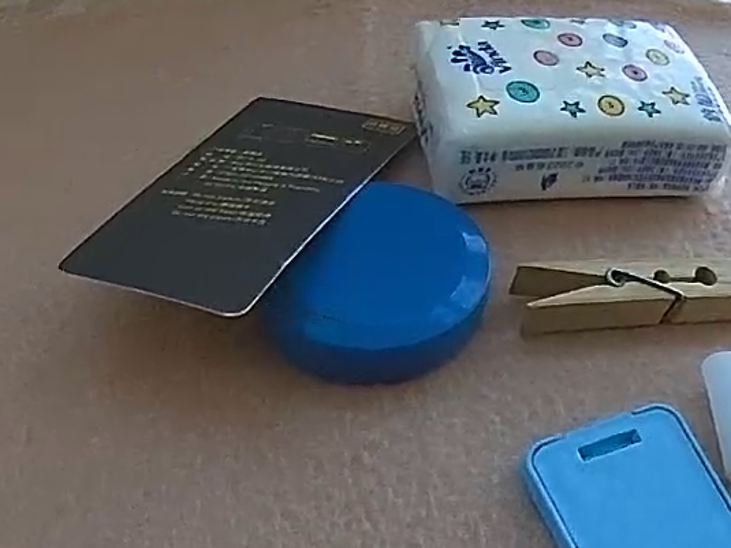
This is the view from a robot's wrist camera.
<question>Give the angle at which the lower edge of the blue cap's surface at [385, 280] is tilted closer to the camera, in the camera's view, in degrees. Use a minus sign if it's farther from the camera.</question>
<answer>41</answer>
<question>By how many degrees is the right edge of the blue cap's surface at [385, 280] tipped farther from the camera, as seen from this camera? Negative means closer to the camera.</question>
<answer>5</answer>
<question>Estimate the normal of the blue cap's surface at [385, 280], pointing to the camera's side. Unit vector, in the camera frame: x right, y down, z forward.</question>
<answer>(0.05, -0.66, -0.75)</answer>
